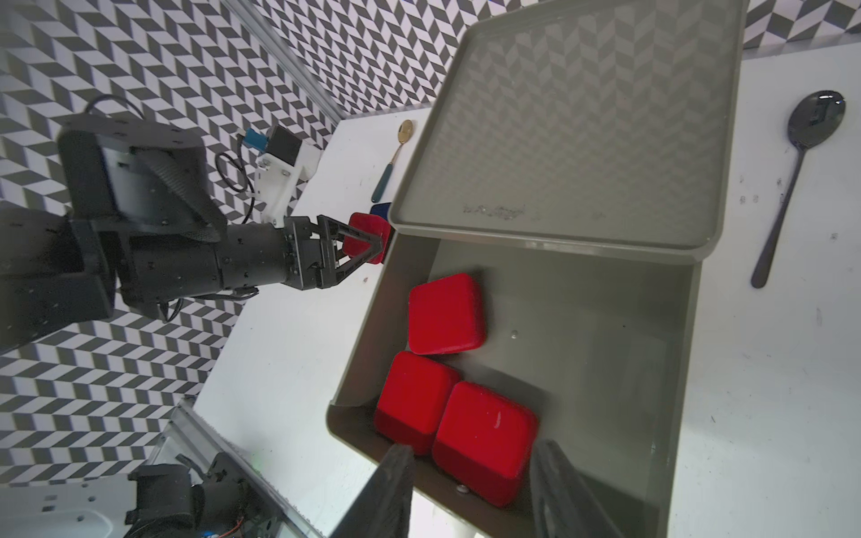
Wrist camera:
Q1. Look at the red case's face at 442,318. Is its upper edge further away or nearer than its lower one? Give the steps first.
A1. Normal (right, down, forward): x=-0.39, y=-0.32, z=-0.87
Result: further away

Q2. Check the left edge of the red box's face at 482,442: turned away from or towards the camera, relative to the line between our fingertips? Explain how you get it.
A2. Normal (right, down, forward): x=-0.44, y=-0.40, z=-0.80
Line between the fingertips: x=1.00, y=0.01, z=-0.08
Result: away from the camera

